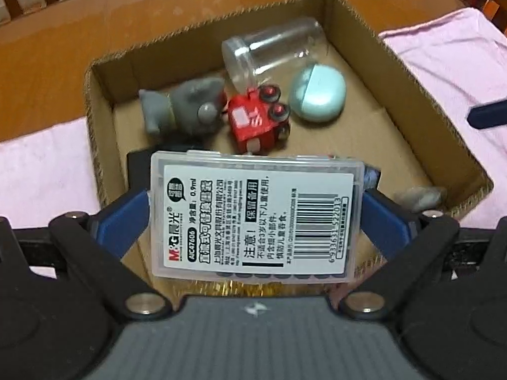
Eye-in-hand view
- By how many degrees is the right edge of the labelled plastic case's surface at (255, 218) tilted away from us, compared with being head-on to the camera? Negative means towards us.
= 1
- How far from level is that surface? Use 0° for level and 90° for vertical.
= 28 deg.
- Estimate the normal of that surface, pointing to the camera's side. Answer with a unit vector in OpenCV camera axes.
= (0.01, 0.04, -1.00)
